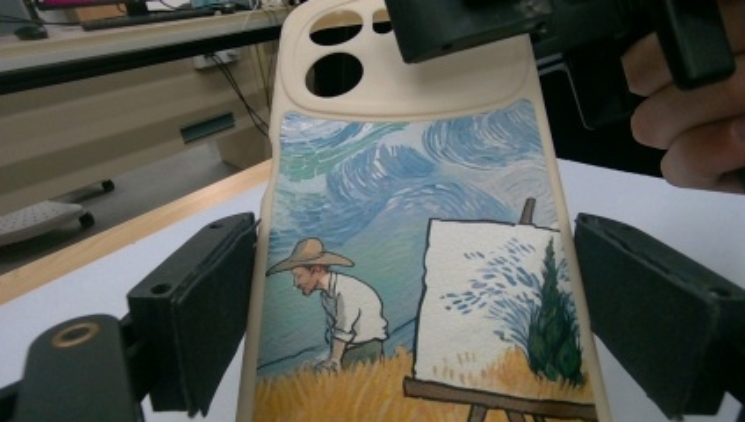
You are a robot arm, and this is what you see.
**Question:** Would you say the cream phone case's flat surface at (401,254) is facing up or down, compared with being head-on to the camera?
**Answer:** Up.

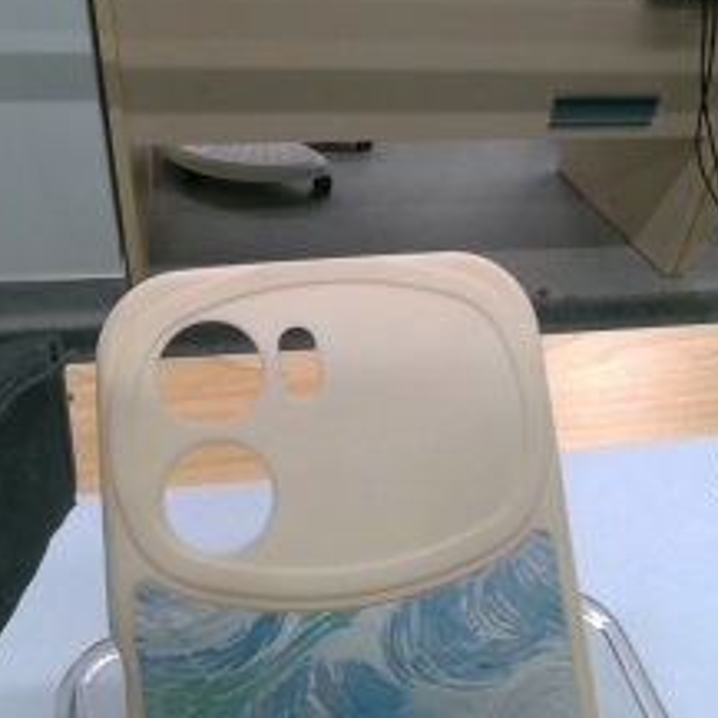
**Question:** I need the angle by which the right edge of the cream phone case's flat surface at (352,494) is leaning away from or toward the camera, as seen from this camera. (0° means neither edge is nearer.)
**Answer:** Away by 9 deg.

